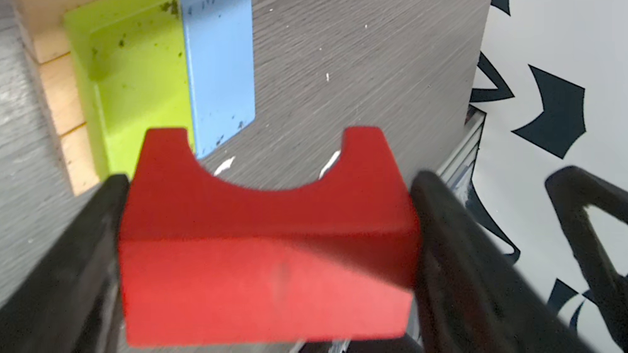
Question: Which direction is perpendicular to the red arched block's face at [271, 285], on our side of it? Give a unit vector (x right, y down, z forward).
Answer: x=0.16, y=0.62, z=-0.77

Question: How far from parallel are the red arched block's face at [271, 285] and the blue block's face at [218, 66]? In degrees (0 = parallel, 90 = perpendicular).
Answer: 41°

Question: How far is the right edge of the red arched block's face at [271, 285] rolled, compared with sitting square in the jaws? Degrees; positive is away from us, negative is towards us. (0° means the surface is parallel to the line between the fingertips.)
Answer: 4

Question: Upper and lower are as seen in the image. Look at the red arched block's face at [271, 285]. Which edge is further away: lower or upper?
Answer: the lower edge

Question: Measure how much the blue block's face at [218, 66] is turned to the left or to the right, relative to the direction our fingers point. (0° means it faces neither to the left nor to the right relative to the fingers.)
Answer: 44° to the right

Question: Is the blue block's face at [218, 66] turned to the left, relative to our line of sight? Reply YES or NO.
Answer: NO

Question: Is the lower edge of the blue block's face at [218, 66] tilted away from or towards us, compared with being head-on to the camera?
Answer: away from us

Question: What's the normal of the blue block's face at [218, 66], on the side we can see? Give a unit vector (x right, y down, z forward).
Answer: x=0.76, y=0.51, z=-0.41

